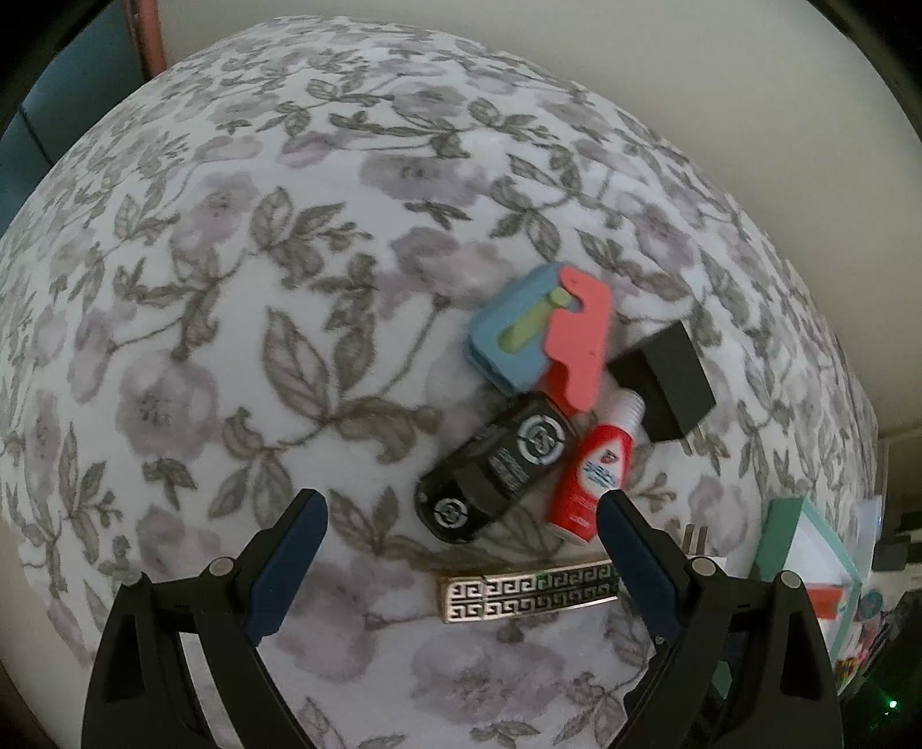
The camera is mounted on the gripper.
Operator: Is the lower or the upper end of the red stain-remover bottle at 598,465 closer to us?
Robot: Lower.
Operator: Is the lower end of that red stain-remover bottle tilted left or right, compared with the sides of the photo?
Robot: Left.
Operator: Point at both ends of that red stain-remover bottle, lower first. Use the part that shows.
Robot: 554,534 and 636,393
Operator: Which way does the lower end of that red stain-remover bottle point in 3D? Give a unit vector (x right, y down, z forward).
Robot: (-0.60, 0.71, -0.36)
